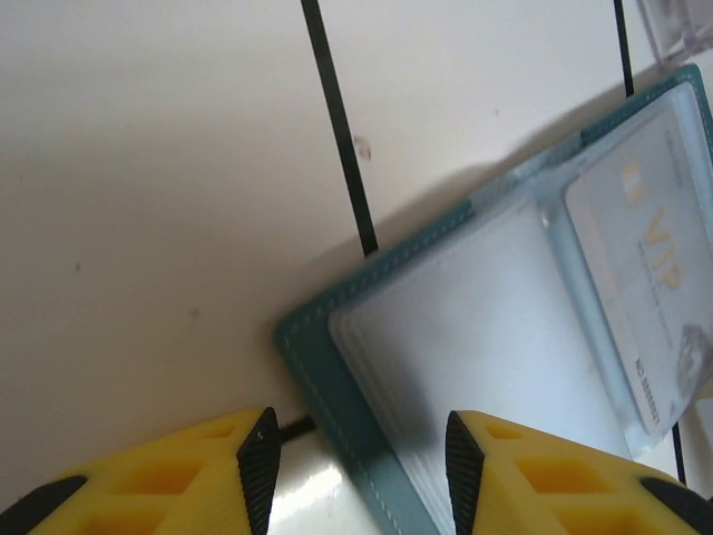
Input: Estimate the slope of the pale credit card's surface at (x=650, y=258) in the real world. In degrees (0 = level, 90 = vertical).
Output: 4°
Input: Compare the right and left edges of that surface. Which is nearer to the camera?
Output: left
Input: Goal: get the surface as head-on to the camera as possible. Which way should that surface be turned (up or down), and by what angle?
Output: turn it down by 3°
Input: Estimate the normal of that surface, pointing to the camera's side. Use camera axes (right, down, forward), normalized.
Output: [0.42, -0.02, -0.91]
